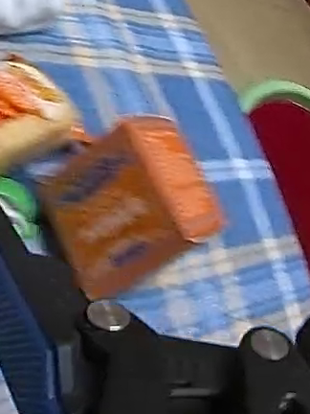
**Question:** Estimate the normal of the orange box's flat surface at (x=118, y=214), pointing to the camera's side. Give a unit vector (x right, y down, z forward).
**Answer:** (-0.42, 0.13, -0.90)

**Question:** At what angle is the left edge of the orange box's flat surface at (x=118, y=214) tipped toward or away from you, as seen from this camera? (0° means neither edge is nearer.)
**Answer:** away by 29 deg

